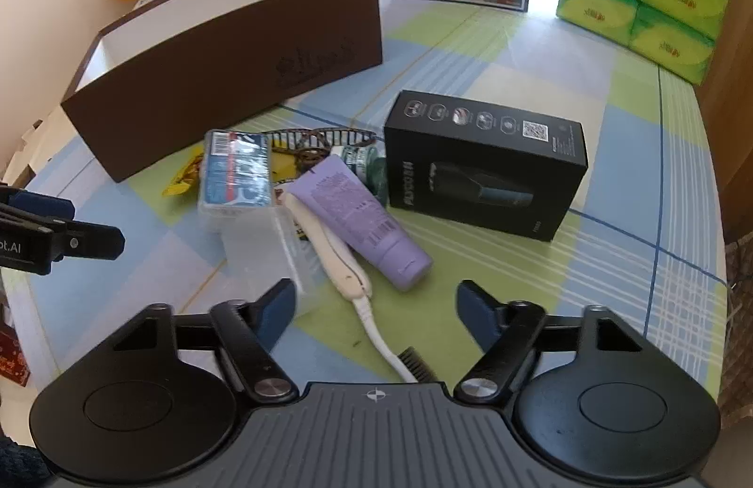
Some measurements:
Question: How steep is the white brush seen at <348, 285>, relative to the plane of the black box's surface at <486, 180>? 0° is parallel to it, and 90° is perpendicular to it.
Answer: 40°

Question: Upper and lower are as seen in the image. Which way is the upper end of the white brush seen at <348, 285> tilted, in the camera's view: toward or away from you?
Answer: away

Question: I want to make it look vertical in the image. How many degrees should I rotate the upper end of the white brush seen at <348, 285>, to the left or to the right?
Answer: turn it 31° right

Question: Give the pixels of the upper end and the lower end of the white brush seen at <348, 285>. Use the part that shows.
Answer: <289, 181> and <411, 385>

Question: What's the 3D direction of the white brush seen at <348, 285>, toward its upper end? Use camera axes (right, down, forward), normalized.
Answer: [-0.51, -0.75, 0.43]

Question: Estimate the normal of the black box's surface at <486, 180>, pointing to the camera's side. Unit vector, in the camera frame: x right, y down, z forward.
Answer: [-0.34, 0.79, -0.52]

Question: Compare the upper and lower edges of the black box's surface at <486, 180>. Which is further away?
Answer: lower

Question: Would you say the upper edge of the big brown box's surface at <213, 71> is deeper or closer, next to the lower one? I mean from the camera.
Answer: closer

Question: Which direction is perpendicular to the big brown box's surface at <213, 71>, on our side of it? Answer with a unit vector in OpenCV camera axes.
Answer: [0.48, 0.74, -0.47]

